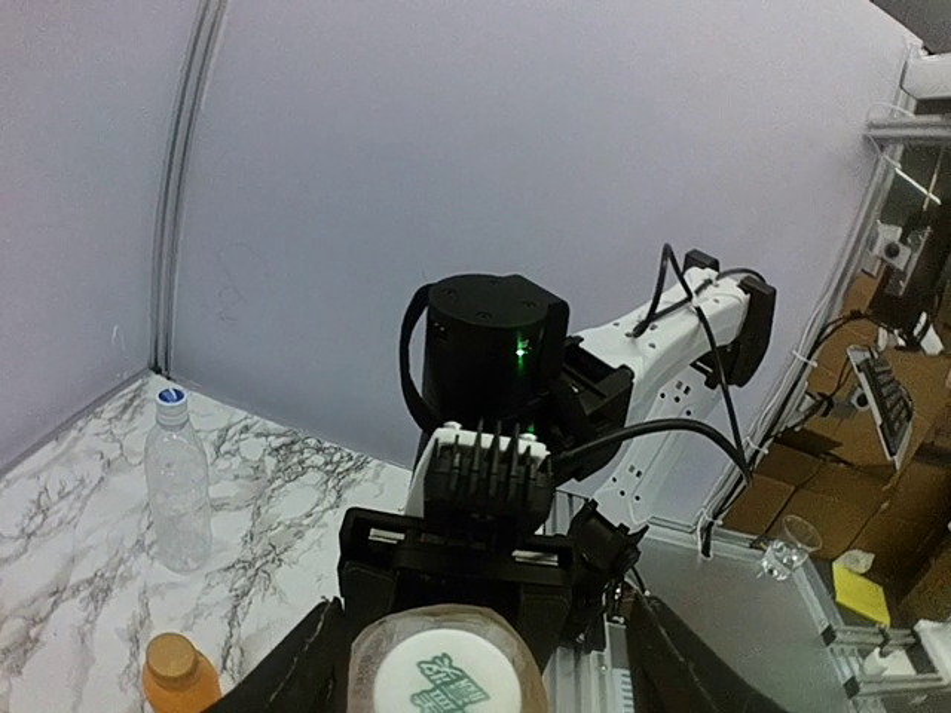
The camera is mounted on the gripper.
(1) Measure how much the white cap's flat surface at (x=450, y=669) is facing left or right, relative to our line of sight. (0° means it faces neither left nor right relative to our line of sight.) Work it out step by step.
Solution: Normal (right, down, forward): (0.12, -0.83, -0.54)
Result: Right by 5°.
